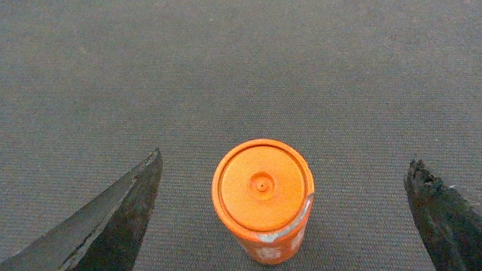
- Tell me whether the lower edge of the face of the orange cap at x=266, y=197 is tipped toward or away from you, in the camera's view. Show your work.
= Normal (right, down, forward): x=-0.11, y=-0.49, z=-0.87
Result: toward
